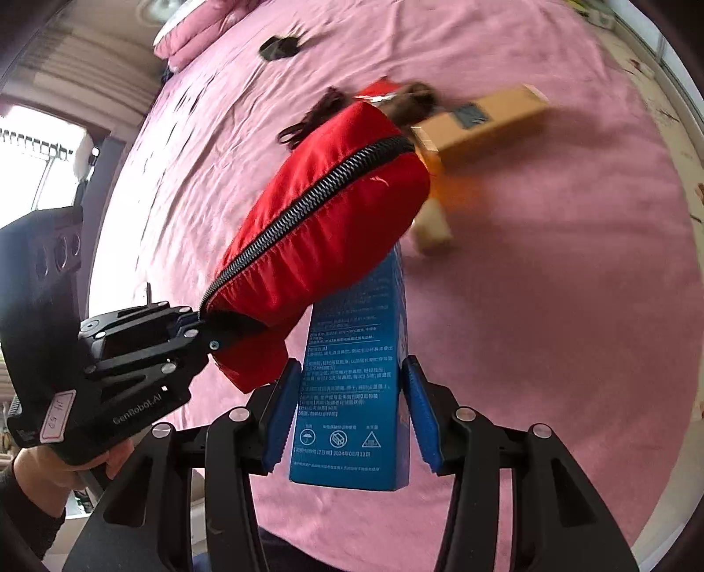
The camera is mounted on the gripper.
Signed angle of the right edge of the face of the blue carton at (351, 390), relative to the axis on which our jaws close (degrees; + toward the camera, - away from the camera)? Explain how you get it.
Normal (right, down, forward): (-0.30, -0.60, -0.74)
Line between the fingertips: (1.00, 0.00, 0.01)
Result: 18
